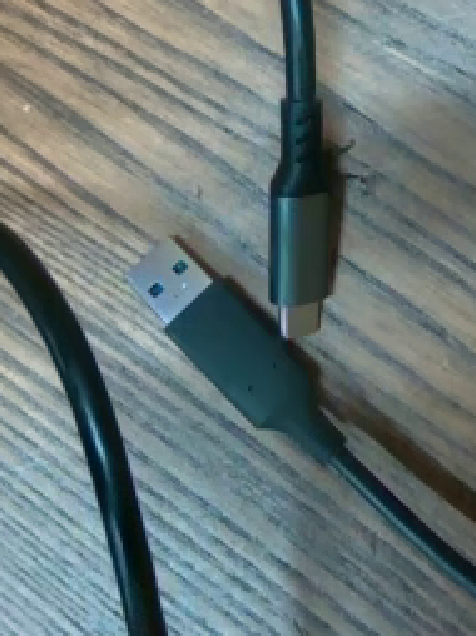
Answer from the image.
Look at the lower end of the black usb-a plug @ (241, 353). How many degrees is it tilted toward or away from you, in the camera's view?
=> Toward me by 4 degrees
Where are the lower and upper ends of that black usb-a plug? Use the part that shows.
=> (336, 455) and (148, 254)
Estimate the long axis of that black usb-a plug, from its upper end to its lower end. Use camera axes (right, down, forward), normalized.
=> x=0.68, y=0.72, z=-0.10
